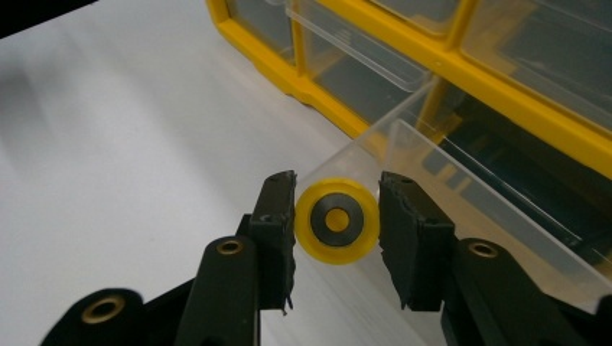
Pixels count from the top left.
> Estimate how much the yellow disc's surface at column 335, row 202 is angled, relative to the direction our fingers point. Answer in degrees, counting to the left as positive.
0
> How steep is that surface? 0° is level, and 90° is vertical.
29°
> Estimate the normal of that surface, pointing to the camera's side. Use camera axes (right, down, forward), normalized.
(0.01, -0.03, -1.00)
